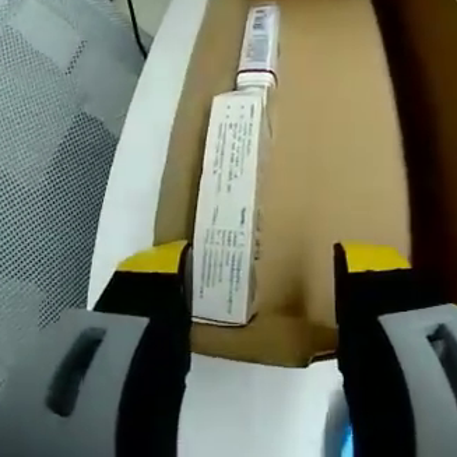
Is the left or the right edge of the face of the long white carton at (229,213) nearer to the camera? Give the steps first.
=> Normal (right, down, forward): (-0.22, -0.14, -0.97)
Result: Right.
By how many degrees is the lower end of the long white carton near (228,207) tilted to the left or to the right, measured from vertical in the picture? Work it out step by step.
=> Ends: lower (216,324); upper (243,88)
Result: Left by 7°.
